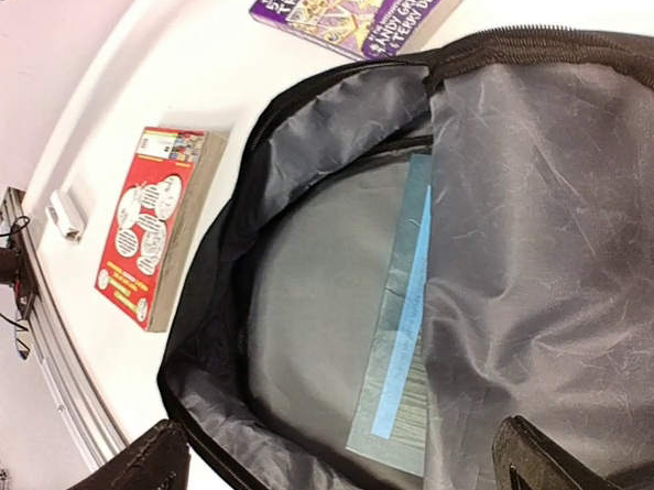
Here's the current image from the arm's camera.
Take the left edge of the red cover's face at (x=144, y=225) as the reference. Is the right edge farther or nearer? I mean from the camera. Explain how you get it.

Normal (right, down, forward): x=-0.45, y=-0.17, z=-0.87
Result: nearer

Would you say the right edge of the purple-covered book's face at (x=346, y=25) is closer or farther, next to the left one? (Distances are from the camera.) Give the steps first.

Normal (right, down, forward): x=-0.43, y=-0.15, z=-0.89
Result: closer

